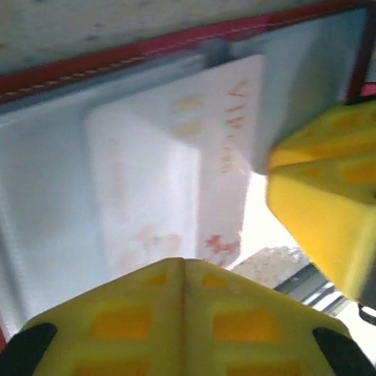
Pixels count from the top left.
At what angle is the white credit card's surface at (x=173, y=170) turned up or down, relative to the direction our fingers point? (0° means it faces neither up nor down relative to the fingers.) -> 6 deg down.
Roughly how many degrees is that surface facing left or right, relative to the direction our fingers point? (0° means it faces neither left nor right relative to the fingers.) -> 38 deg right.
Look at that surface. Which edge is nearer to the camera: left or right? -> Left.
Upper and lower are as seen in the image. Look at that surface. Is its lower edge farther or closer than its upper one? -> Farther.
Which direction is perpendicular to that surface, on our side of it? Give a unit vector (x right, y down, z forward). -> [0.61, 0.52, -0.60]
